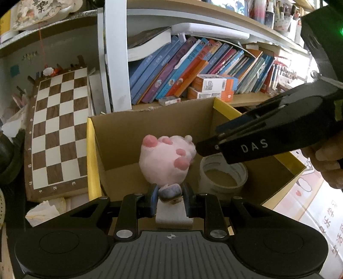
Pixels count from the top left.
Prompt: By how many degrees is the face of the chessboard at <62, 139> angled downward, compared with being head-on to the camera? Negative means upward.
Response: -28

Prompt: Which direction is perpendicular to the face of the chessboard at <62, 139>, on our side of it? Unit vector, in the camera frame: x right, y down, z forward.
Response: (0.22, -0.43, -0.87)

